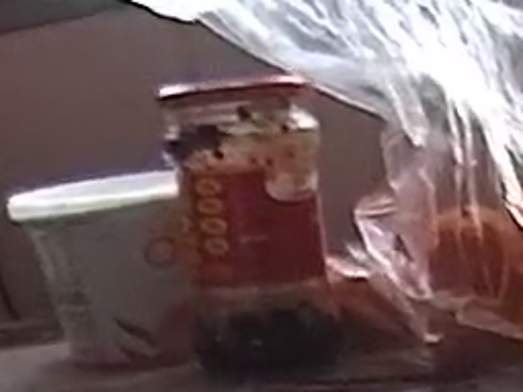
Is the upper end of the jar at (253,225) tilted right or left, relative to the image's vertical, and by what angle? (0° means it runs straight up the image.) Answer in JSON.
{"direction": "left", "degrees": 6}
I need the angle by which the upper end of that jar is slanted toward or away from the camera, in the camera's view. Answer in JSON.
{"direction": "toward", "degrees": 7}
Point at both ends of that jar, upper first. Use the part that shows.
(237,78) and (268,375)
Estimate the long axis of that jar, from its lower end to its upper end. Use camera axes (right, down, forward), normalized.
x=-0.08, y=-0.99, z=-0.10
